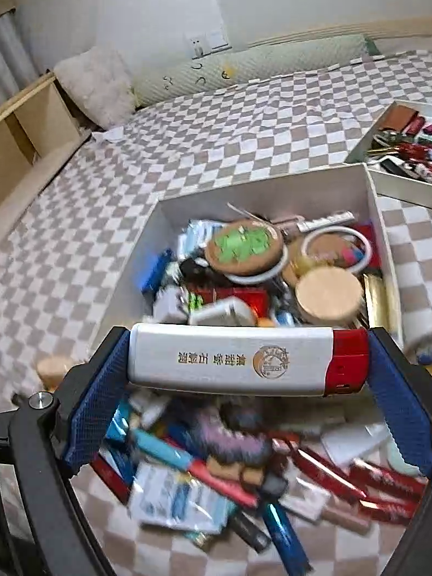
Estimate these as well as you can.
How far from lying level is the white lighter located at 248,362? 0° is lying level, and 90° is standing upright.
12°.

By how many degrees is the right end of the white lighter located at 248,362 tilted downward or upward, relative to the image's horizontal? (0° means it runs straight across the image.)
Downward by 2°.

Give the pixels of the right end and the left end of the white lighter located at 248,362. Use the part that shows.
368,362 and 127,353

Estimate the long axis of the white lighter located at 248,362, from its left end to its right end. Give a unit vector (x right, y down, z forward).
[0.99, 0.03, -0.16]

